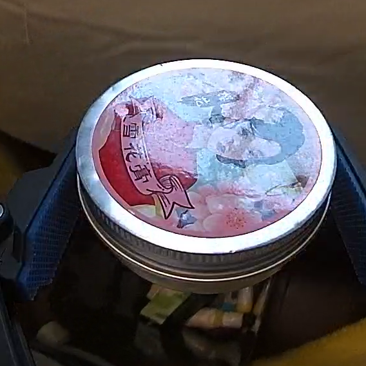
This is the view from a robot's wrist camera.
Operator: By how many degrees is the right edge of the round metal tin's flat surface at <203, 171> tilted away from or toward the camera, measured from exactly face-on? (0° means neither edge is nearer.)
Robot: away from the camera by 4 deg
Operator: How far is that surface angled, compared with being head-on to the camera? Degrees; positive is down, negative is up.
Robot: -36
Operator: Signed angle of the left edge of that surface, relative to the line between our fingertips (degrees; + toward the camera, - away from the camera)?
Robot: 3
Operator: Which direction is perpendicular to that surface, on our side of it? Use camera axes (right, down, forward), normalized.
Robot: x=0.03, y=-0.56, z=-0.83
